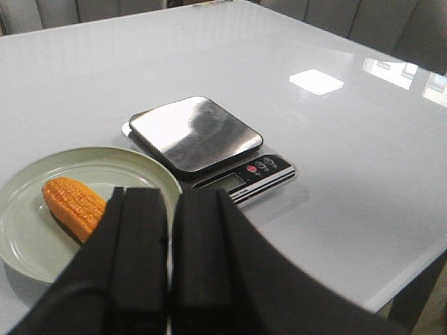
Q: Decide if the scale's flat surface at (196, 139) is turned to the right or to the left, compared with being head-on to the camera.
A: Right
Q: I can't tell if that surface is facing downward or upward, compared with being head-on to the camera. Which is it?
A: Up
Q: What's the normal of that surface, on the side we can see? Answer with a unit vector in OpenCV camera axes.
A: [0.14, -0.77, -0.62]
